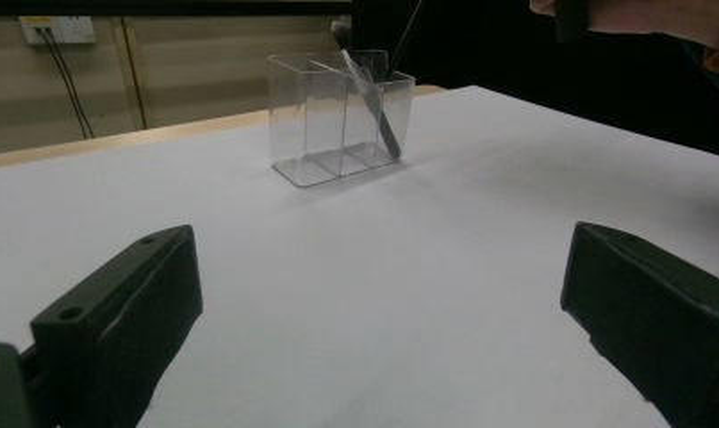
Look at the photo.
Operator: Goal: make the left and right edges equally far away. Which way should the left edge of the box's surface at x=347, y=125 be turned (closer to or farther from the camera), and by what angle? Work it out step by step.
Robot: Normal (right, down, forward): [0.61, 0.48, -0.63]
Result: turn it farther from the camera by 39°
